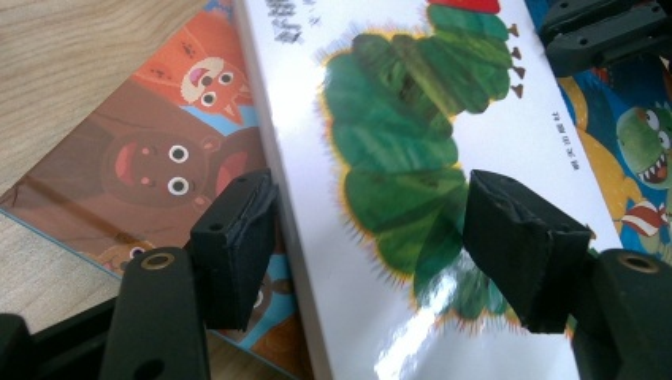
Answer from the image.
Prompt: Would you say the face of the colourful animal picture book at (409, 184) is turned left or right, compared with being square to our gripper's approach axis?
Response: right

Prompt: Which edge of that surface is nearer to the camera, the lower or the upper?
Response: lower

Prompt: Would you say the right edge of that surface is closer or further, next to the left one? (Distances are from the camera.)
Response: further

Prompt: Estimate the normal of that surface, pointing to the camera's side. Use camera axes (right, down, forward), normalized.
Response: x=0.34, y=-0.23, z=-0.91

